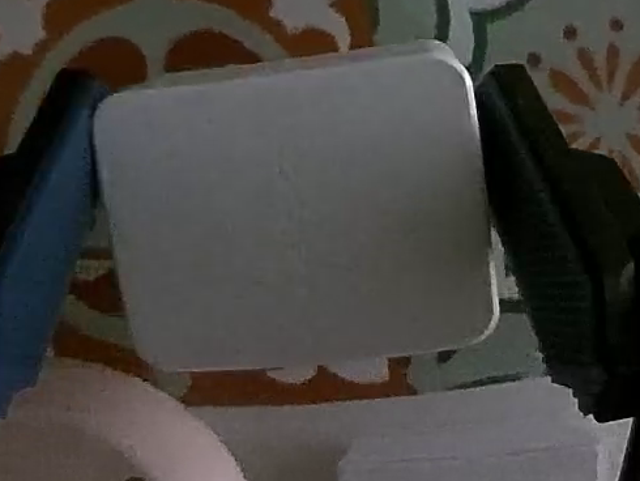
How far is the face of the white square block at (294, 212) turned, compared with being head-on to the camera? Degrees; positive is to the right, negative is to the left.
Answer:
-6
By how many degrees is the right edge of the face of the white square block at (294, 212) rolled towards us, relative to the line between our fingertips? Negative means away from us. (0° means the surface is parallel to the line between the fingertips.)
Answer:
6
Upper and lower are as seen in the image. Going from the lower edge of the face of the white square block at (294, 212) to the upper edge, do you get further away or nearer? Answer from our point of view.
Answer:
nearer
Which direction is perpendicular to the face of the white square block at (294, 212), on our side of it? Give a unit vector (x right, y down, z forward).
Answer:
(-0.07, 0.24, -0.97)
